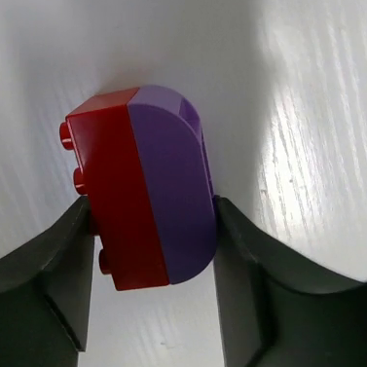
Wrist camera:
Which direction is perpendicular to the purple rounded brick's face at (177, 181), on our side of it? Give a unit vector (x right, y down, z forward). (0.08, 0.39, -0.92)
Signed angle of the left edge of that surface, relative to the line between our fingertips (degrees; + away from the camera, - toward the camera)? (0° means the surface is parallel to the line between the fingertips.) -1
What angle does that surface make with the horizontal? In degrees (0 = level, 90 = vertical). 7°
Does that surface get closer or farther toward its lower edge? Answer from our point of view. farther
